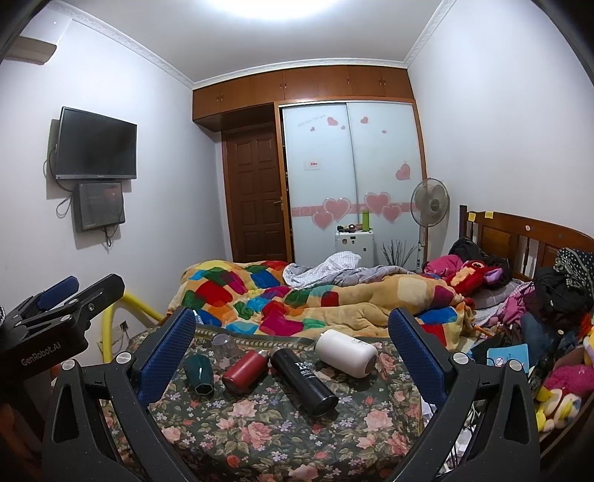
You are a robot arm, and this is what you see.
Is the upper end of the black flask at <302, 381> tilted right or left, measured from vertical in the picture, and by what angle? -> 40° left
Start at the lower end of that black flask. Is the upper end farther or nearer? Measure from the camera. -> farther
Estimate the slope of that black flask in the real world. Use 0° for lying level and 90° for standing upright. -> 4°
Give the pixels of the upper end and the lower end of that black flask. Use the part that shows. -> <276, 348> and <328, 412>
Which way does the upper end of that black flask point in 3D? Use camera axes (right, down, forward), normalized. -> (-0.48, -0.19, 0.85)
